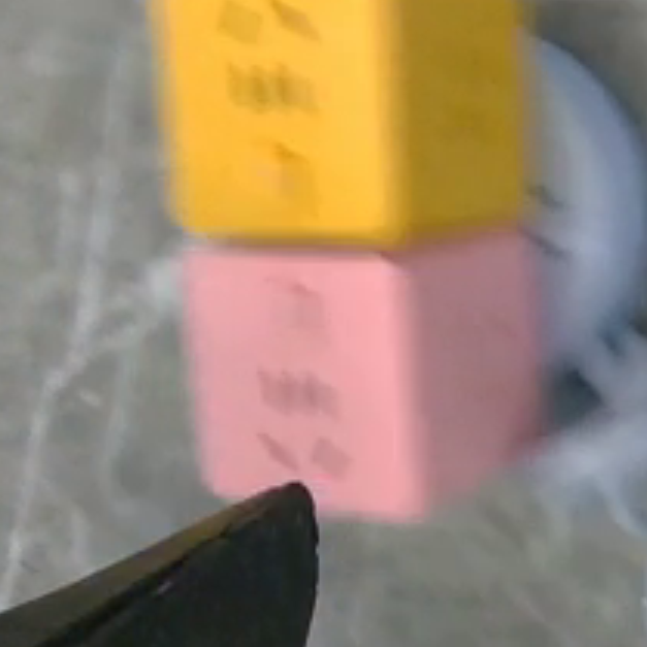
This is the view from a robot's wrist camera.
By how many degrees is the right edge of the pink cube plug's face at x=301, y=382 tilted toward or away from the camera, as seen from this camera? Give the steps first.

Normal (right, down, forward): x=-0.61, y=0.16, z=-0.77
Result: toward the camera by 40 degrees

